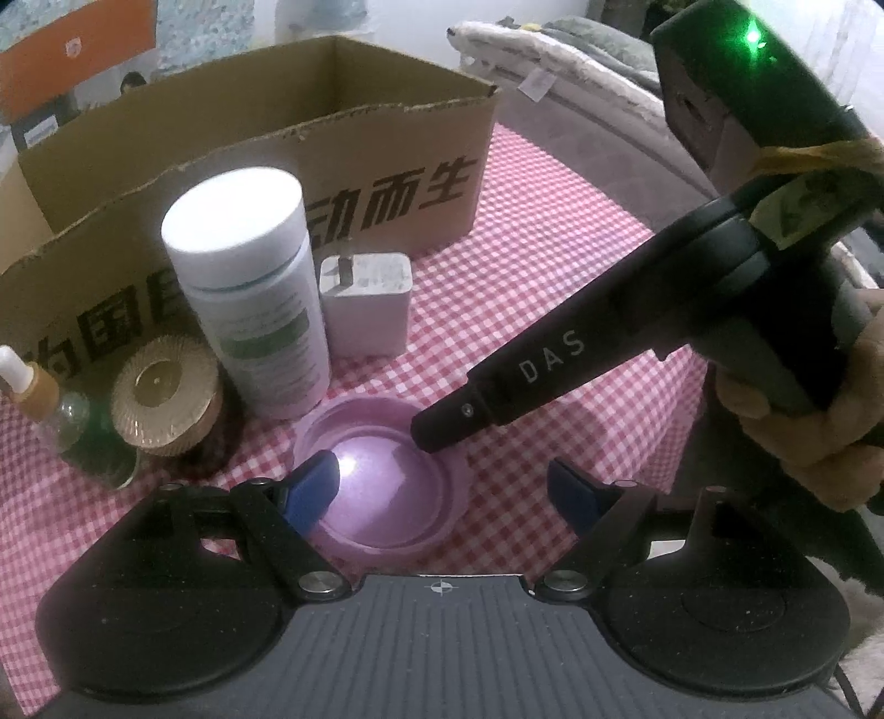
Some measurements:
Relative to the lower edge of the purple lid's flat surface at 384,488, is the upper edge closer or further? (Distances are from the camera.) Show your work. Normal (right, down, forward): (0.10, -0.55, -0.83)
Result: Further
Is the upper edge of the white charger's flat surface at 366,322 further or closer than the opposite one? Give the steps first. Normal (right, down, forward): (0.17, 0.80, -0.57)
Result: Closer
